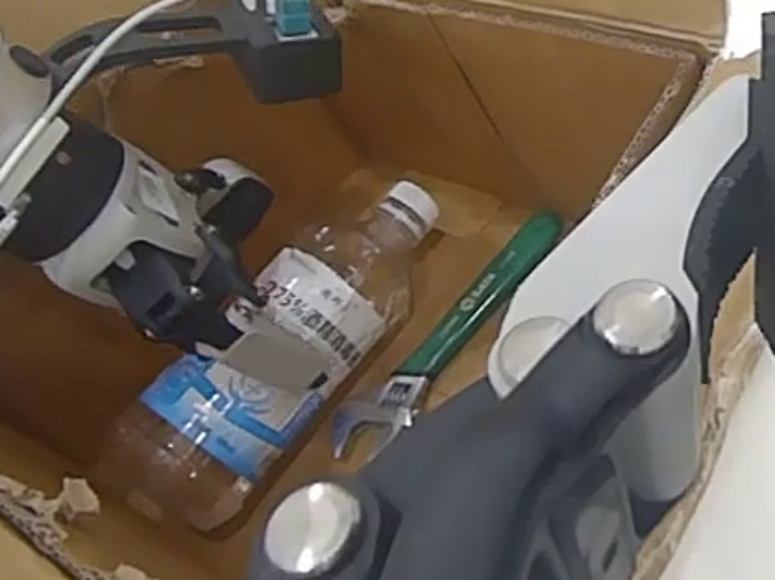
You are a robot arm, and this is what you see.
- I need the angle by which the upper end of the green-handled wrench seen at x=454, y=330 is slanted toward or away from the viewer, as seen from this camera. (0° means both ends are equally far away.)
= 11 degrees away
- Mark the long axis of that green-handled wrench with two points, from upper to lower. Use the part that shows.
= x=555, y=214 and x=342, y=460
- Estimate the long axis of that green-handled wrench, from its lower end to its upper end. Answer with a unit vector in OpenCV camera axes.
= x=0.65, y=-0.74, z=0.17
